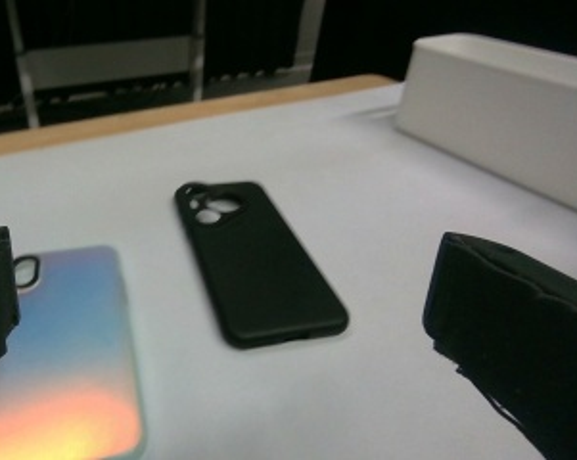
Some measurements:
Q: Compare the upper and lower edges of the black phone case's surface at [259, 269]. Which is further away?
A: upper
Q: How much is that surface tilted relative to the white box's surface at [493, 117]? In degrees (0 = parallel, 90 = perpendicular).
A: 87 degrees
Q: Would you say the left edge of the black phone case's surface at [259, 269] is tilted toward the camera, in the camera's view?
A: yep
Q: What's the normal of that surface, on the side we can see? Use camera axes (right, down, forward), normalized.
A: x=0.18, y=-0.79, z=-0.58
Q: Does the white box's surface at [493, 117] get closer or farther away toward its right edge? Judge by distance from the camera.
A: closer
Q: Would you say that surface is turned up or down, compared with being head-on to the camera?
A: down
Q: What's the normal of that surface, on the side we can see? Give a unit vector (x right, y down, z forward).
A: x=-0.75, y=0.31, z=-0.58
